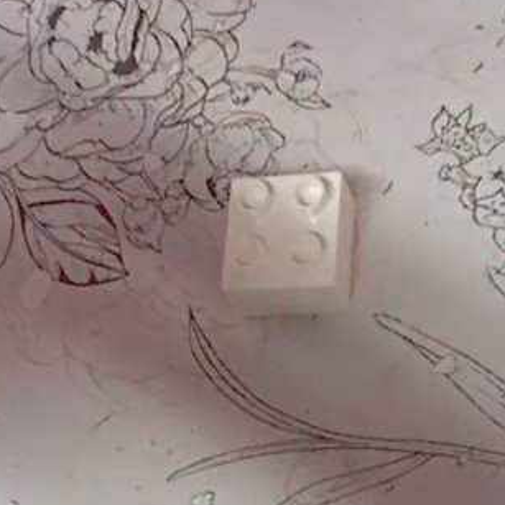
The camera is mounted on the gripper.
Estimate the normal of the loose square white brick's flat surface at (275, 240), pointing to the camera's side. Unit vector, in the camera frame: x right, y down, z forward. [-0.27, -0.41, -0.87]
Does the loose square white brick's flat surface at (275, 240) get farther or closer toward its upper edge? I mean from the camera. farther
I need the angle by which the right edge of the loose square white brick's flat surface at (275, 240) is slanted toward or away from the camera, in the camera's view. 16° toward
